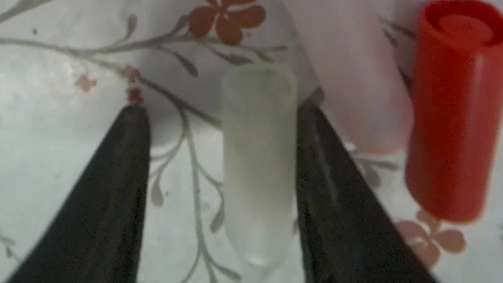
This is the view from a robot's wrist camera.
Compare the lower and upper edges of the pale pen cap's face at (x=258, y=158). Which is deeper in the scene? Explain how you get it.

Normal (right, down, forward): [-0.03, 0.65, -0.76]
Result: lower

